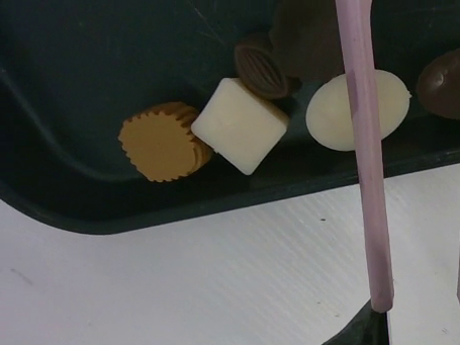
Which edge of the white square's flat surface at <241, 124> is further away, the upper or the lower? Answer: lower
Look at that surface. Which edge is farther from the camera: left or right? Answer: left
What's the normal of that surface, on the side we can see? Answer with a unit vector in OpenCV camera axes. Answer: (-0.33, 0.32, -0.89)
